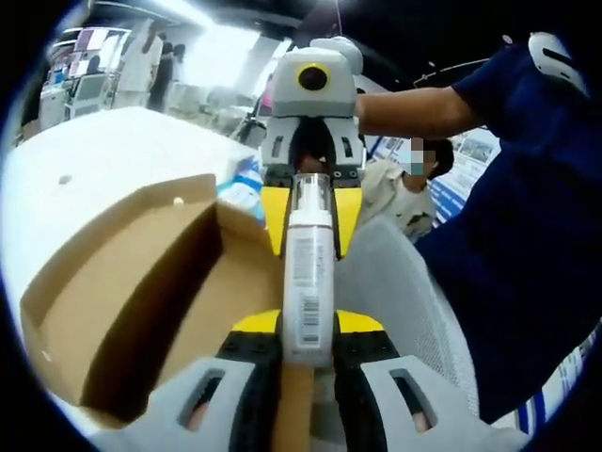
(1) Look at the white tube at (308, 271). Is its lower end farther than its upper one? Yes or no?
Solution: No.
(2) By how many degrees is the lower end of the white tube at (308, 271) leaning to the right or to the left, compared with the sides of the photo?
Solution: 1° left.
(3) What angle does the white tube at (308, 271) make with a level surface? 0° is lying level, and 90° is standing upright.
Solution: 28°.
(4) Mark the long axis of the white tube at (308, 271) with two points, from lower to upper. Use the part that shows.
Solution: (306, 366) and (310, 174)
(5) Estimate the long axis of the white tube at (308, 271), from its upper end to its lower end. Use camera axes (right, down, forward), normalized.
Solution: [-0.04, 0.89, -0.46]
